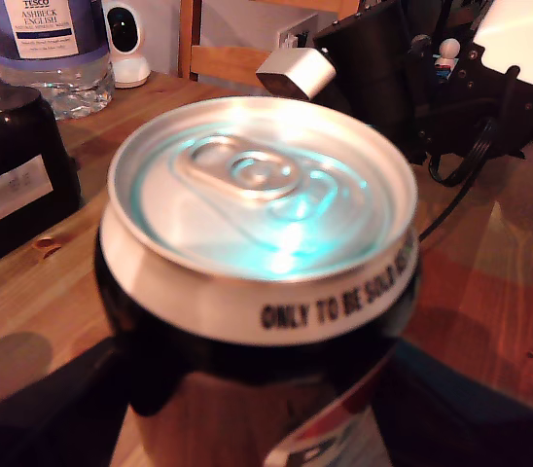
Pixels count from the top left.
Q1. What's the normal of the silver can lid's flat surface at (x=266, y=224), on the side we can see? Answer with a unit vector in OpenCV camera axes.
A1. (0.05, -0.72, -0.69)

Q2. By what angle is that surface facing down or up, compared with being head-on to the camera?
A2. up by 48 degrees

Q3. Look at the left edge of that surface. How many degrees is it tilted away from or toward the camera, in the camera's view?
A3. toward by 4 degrees

